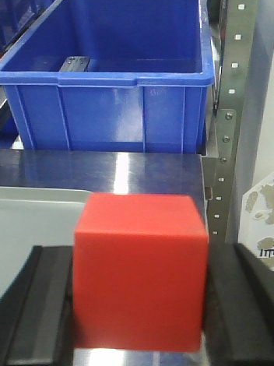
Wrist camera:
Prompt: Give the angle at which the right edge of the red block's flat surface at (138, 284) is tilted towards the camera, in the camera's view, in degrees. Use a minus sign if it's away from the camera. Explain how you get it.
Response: Normal (right, down, forward): x=0.07, y=0.42, z=-0.90
Result: -6

